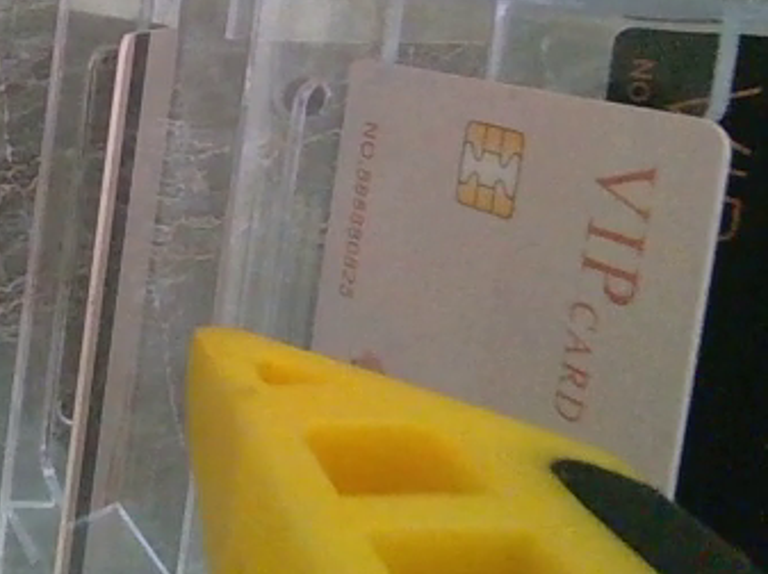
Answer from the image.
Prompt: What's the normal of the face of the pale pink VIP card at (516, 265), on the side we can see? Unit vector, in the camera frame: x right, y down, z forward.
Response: [-0.71, 0.05, -0.70]

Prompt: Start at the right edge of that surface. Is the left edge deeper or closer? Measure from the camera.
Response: Deeper.

